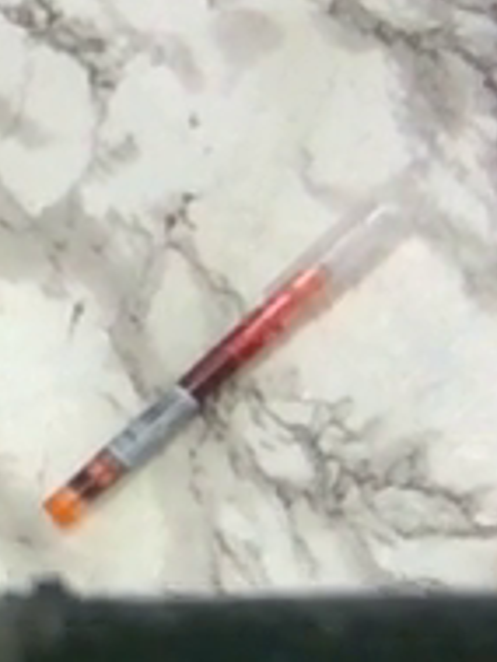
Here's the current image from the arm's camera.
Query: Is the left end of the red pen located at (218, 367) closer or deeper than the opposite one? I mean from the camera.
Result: closer
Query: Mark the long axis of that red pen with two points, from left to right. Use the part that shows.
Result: (53, 519) and (395, 204)
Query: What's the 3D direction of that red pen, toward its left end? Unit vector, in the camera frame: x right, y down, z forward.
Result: x=-0.68, y=0.70, z=-0.18
